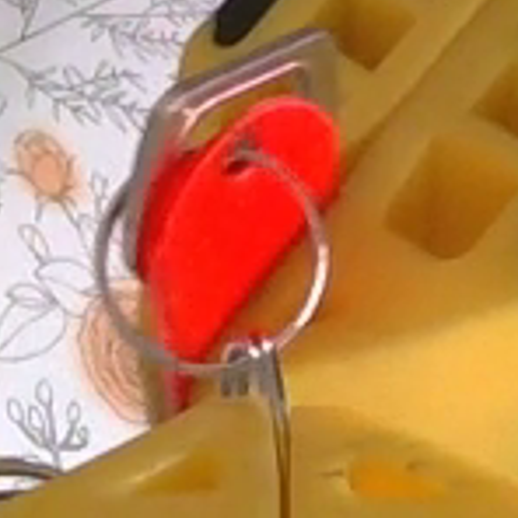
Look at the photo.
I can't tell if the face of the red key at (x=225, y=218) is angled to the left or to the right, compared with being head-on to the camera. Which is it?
right

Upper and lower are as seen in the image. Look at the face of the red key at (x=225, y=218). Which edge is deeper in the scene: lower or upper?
lower

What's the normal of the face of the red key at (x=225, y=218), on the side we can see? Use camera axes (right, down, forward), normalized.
[0.67, 0.40, -0.62]

